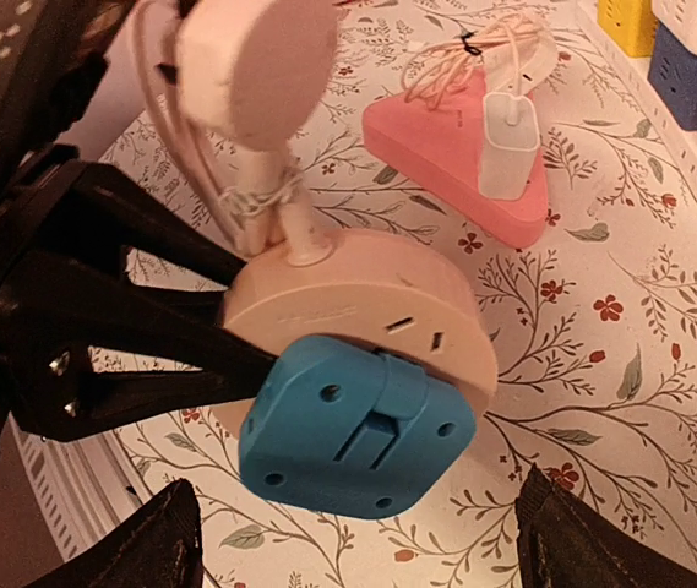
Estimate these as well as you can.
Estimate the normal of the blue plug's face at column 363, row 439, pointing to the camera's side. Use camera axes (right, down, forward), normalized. (0.16, 0.38, -0.91)
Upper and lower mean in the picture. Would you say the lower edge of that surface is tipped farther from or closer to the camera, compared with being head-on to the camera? Farther
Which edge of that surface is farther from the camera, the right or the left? The right edge
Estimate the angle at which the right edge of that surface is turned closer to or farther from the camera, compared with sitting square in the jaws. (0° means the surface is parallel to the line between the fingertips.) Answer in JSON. {"direction": "farther", "degrees": 9}
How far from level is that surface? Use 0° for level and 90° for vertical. 54 deg
